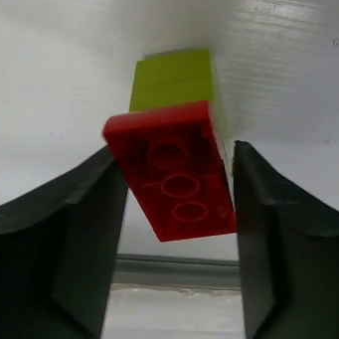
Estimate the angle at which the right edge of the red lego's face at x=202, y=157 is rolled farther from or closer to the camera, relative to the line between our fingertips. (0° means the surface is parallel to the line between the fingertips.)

Farther from the camera by 2 degrees.

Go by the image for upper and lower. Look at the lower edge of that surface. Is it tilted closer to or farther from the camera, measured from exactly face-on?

Farther from the camera.

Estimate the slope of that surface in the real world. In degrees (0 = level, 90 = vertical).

4 degrees.

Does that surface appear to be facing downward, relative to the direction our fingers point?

No.

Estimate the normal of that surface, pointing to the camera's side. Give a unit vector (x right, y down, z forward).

x=-0.02, y=0.73, z=-0.68

